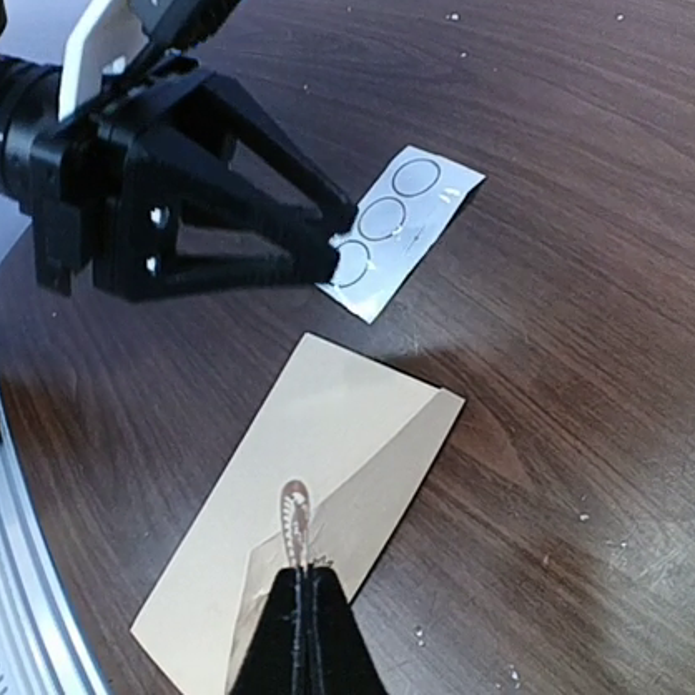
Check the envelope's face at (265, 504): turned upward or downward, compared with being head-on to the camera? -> up
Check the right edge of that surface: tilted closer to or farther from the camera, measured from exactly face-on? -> closer
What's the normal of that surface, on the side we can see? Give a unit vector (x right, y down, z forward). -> (-0.46, -0.40, -0.80)
